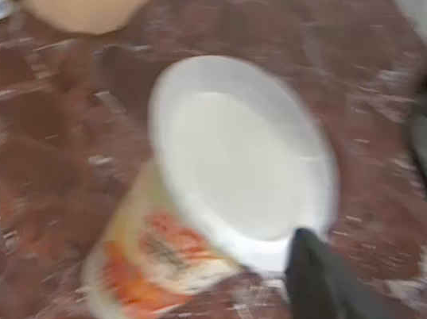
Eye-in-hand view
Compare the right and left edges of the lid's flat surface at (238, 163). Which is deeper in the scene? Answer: Right
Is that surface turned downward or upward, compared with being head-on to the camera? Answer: Up
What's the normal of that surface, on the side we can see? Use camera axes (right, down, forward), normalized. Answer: x=0.53, y=-0.49, z=-0.70
